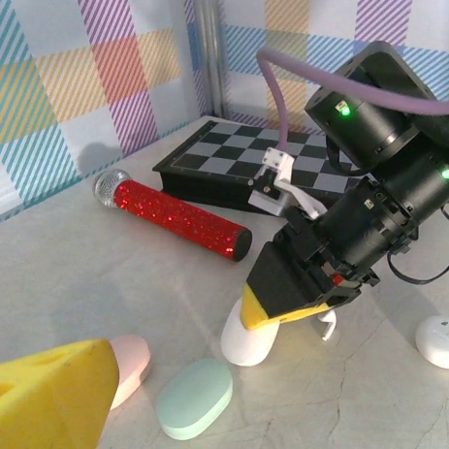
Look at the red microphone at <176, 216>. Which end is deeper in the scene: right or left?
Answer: The left end.
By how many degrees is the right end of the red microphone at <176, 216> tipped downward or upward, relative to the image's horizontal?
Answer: Downward by 24 degrees.
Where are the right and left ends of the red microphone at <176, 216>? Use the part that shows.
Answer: <249, 248> and <95, 180>
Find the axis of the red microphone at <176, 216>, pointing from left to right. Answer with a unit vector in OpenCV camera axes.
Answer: (0.78, 0.34, -0.52)
